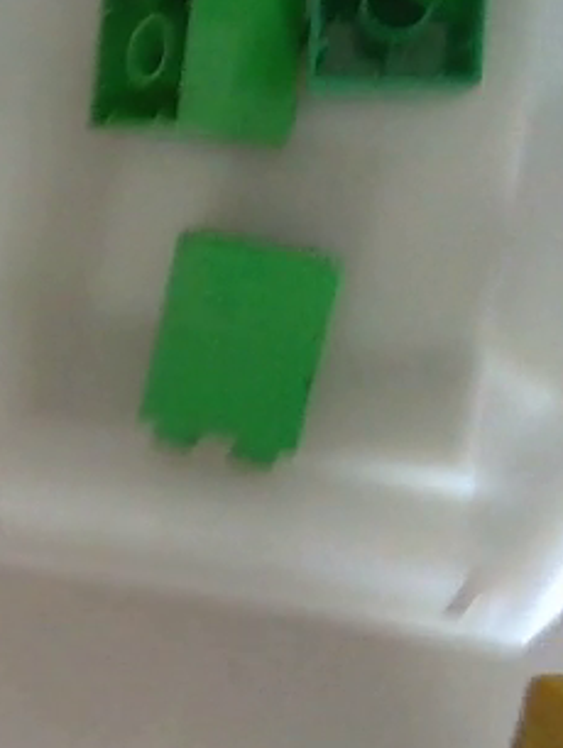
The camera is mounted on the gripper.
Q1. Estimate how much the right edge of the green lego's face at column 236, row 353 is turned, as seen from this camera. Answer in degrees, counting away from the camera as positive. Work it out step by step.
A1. Normal (right, down, forward): x=-0.03, y=0.17, z=-0.99
Result: -4

